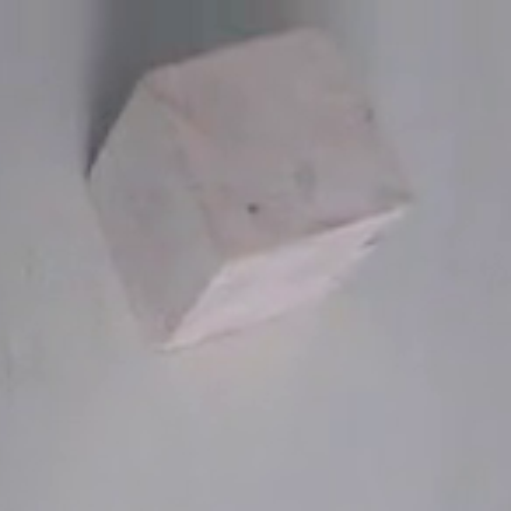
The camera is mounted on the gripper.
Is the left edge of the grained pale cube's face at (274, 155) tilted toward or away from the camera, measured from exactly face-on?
toward the camera
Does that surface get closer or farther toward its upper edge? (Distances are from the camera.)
farther
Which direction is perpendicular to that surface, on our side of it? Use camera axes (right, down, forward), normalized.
x=0.33, y=-0.47, z=-0.82
